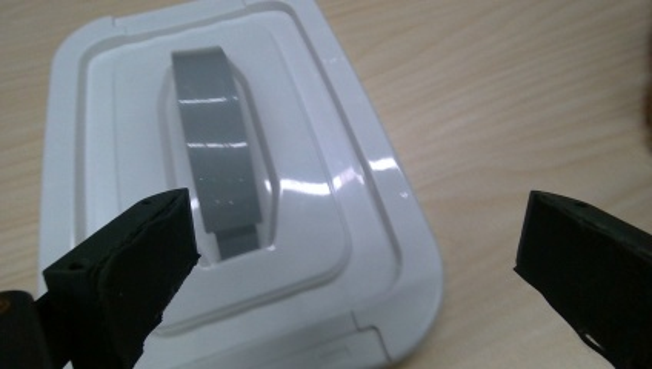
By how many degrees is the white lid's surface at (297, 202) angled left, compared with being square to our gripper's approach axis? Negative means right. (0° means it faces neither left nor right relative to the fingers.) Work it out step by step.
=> Normal (right, down, forward): (-0.07, -0.43, -0.90)
Fingers: (0.00, -0.30, 0.95)
Result: 5
